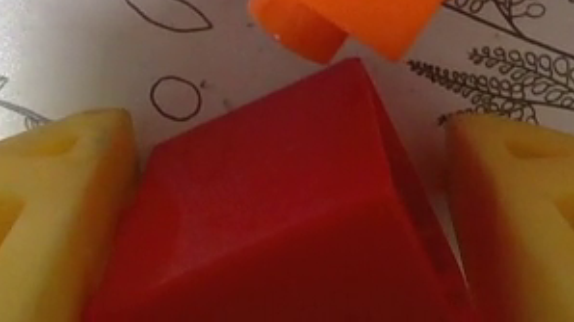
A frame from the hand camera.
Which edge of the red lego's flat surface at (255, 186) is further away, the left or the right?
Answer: the left edge
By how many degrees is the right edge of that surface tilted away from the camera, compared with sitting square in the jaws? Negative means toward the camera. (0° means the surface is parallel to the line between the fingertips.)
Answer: -23
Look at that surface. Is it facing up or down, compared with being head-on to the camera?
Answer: up
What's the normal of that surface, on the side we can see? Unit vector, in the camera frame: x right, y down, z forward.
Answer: x=-0.41, y=-0.77, z=-0.48
